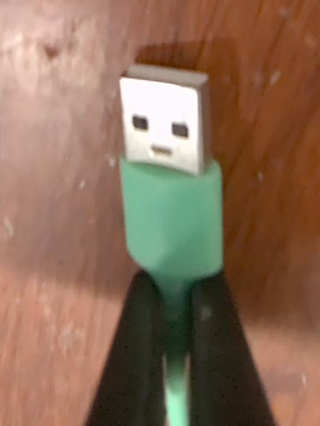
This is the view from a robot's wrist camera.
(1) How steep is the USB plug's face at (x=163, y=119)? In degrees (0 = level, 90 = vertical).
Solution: 8 deg
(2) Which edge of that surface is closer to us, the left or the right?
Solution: The right edge
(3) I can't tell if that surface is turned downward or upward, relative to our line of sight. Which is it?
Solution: Downward
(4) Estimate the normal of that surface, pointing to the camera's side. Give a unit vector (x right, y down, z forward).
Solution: x=-0.31, y=0.61, z=-0.73
